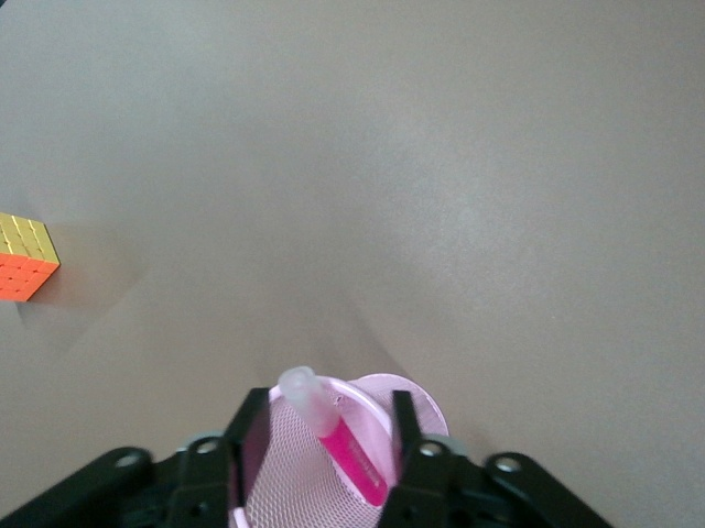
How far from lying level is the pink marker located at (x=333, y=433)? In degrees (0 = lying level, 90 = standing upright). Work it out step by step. Ends: upper (x=288, y=369); lower (x=382, y=503)
Axis, lower to upper (right, down, forward): (-0.32, -0.74, -0.59)
Up: (-0.39, -0.18, -0.90)
Result: 52°.
